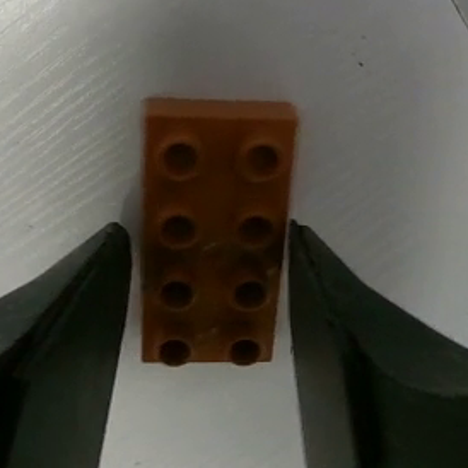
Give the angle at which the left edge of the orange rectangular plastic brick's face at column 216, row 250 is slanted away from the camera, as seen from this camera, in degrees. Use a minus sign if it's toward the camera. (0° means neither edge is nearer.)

-3

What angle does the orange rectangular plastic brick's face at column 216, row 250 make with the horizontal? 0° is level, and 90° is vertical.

2 degrees

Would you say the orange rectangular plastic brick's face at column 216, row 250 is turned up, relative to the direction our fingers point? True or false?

true

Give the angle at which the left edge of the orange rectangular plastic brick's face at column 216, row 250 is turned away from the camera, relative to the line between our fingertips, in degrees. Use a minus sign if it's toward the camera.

-4

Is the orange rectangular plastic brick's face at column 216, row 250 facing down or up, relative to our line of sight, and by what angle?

down by 32 degrees

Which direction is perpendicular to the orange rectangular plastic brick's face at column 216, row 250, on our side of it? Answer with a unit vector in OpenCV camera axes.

x=0.06, y=0.51, z=-0.86

